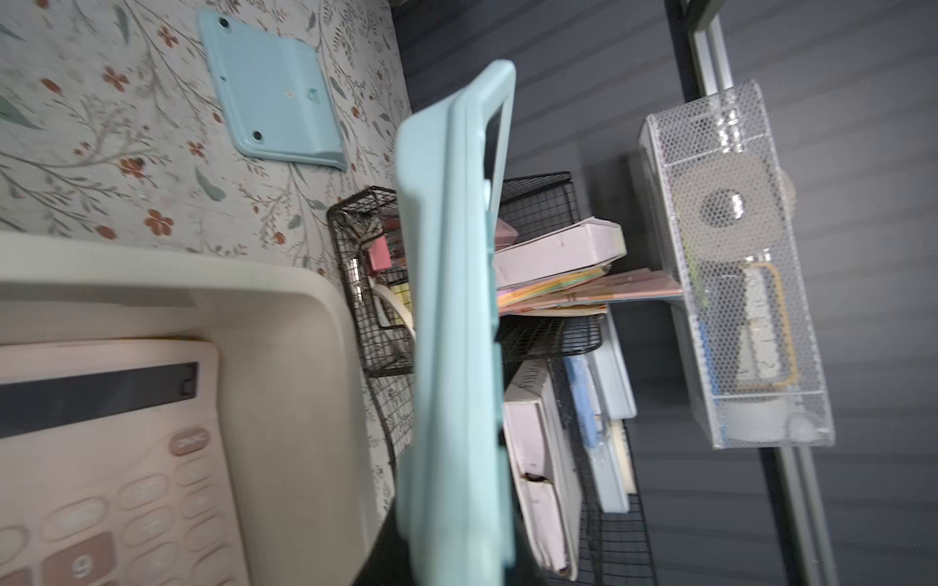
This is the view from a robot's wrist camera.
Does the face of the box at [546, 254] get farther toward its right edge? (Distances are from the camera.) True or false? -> false
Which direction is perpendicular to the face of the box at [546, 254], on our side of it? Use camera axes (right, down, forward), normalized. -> [-0.51, 0.10, -0.85]
